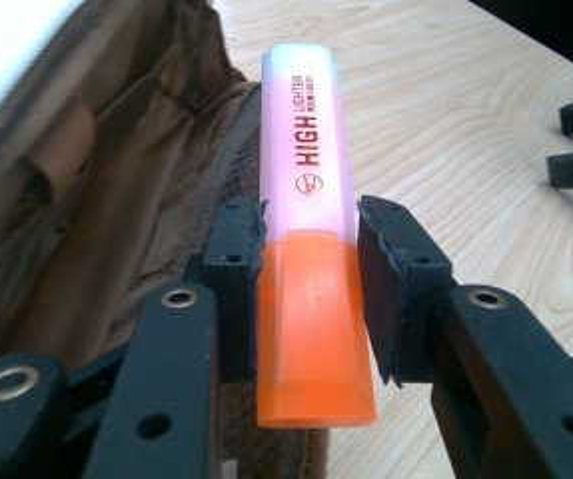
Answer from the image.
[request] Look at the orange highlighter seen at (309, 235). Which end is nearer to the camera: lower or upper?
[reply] the lower end
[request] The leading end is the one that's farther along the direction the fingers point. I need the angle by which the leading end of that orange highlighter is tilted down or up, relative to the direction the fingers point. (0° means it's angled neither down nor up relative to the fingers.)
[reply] up by 45°
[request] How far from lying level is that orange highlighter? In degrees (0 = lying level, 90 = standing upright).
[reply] 10°
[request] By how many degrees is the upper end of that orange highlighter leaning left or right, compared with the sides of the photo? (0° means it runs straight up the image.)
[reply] left by 3°
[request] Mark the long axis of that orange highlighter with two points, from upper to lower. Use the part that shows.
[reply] (298, 43) and (319, 426)
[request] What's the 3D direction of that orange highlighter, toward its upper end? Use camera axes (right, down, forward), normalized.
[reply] x=-0.02, y=-0.89, z=0.45
